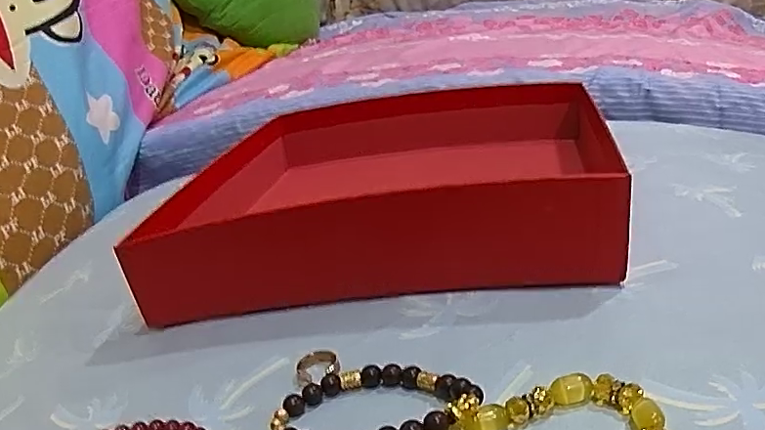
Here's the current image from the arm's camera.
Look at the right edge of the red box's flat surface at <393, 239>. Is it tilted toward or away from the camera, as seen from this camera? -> Toward.
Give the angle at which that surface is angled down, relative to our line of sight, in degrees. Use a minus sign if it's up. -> 27
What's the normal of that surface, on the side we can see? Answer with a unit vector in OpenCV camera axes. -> [-0.18, 0.42, -0.89]
